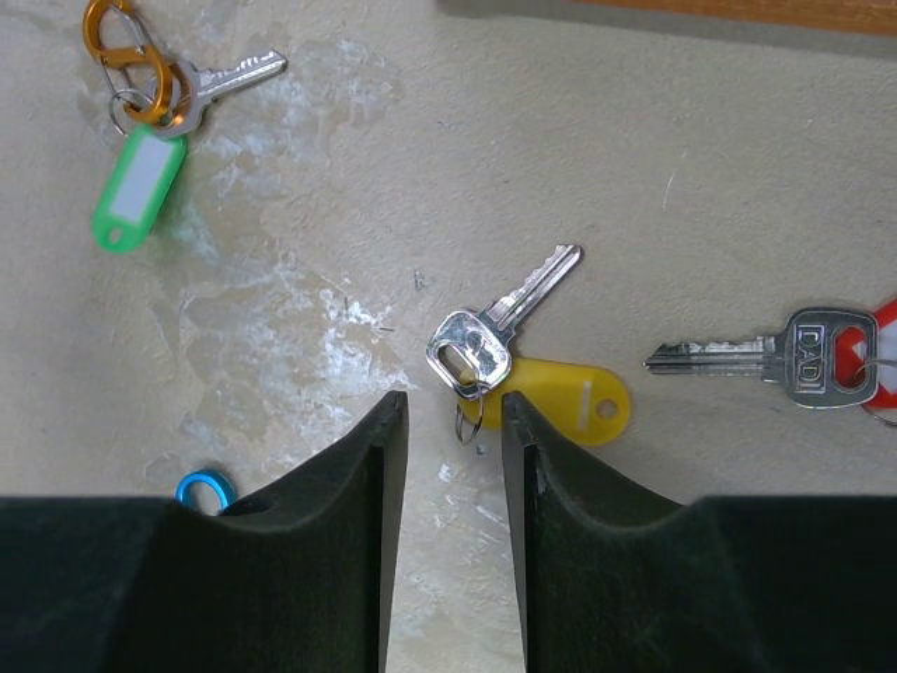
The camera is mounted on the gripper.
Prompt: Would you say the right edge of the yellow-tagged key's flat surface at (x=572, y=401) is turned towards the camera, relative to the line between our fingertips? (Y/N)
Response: Y

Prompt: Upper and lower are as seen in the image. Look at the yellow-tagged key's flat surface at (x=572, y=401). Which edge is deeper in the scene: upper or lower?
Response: lower

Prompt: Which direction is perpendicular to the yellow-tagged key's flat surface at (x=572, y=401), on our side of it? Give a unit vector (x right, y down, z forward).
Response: [-0.30, 0.11, -0.95]

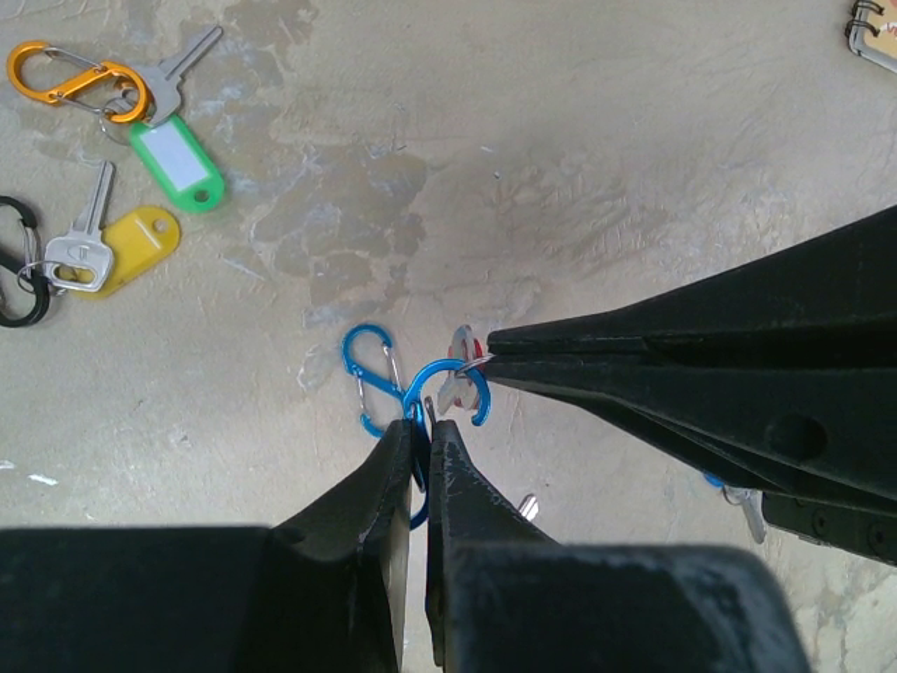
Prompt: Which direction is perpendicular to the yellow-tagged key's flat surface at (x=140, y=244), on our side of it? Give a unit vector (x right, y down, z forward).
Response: [0.26, -0.01, -0.97]

